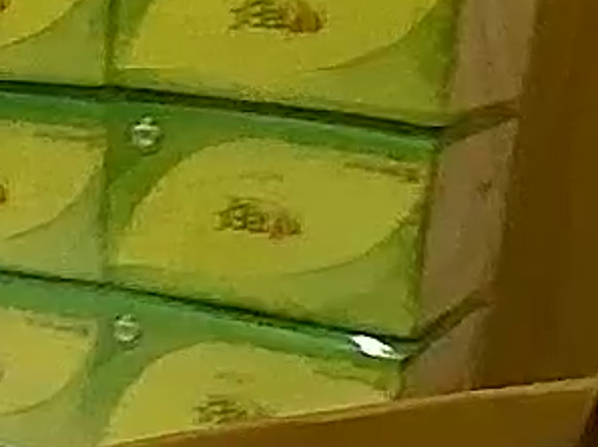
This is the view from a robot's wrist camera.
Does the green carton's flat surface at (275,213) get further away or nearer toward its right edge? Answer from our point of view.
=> nearer
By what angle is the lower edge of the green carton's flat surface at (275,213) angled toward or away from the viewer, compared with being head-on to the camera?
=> away from the viewer by 12°
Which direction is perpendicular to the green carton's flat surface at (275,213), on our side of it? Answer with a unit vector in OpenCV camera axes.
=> (-0.41, 0.19, -0.89)
